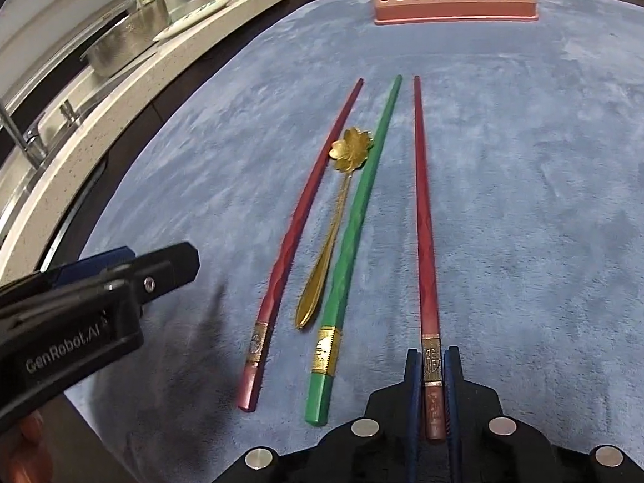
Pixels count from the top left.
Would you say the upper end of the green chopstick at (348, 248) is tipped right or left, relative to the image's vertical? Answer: Right
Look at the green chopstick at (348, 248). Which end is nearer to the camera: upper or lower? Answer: Lower
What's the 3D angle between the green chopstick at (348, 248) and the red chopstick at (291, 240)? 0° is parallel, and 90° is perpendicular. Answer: 1 deg
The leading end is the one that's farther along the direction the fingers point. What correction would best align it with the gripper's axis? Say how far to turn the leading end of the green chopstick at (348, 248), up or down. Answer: Turn it 45 deg down
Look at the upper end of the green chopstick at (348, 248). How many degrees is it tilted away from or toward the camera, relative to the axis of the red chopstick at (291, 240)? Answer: 1 deg away
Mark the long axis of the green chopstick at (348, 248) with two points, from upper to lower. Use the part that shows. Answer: (400, 75) and (313, 425)
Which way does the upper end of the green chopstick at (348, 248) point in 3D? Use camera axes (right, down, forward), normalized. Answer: x=0.24, y=-0.81, z=0.53
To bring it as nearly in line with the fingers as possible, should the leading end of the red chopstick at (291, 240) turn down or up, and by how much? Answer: Turn it 46 deg down
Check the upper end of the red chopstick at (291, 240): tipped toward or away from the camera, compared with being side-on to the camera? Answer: Away
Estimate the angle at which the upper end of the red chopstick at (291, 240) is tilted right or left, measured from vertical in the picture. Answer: 19 deg right
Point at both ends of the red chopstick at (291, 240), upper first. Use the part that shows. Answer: (362, 79) and (245, 411)
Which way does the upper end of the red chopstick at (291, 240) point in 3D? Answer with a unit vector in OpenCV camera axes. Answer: x=0.25, y=-0.82, z=0.52
